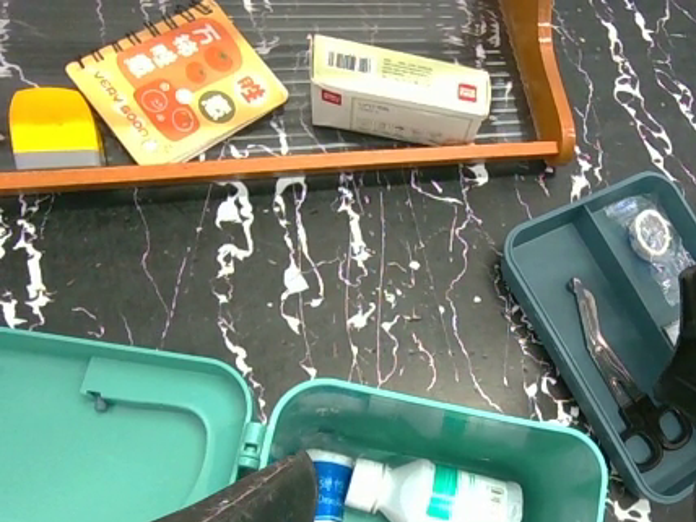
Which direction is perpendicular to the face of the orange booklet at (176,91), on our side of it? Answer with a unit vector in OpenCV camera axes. [0.13, -0.33, -0.93]
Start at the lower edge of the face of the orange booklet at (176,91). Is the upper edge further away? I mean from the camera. yes
